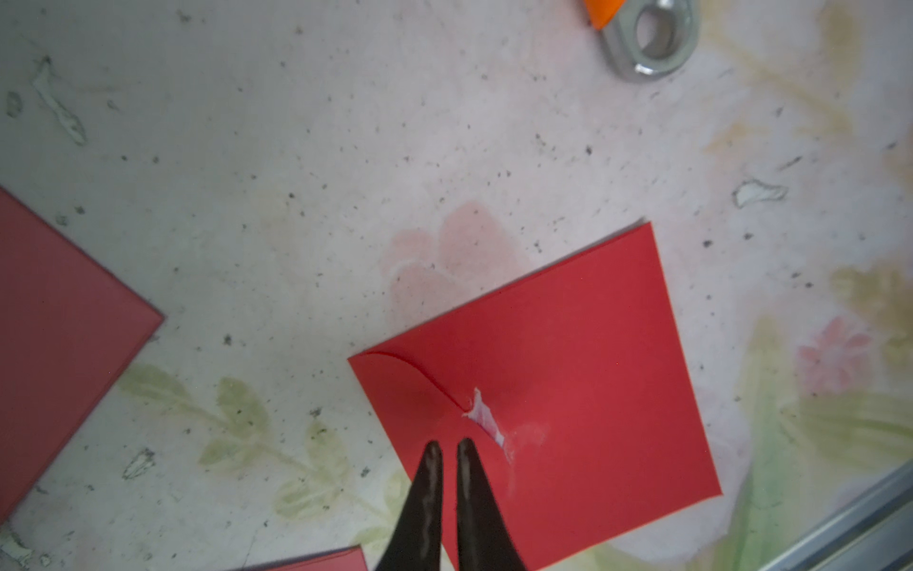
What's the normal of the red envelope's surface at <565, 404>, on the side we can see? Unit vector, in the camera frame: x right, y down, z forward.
x=0.07, y=0.23, z=-0.97
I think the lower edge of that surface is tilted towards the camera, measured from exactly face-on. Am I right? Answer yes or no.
No
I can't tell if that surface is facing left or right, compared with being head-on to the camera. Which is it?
Right
